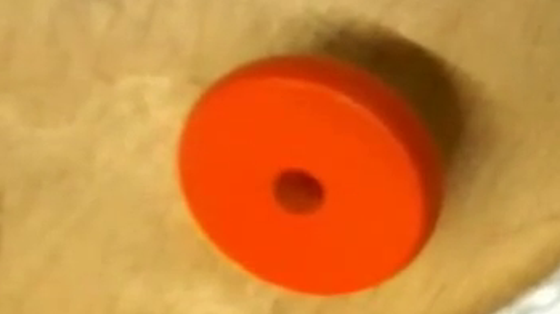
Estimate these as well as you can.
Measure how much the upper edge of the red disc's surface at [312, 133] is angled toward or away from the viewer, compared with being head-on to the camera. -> 23 degrees toward
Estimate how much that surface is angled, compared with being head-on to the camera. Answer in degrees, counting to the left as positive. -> 23
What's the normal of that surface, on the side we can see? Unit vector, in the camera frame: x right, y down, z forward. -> [-0.38, 0.39, -0.84]
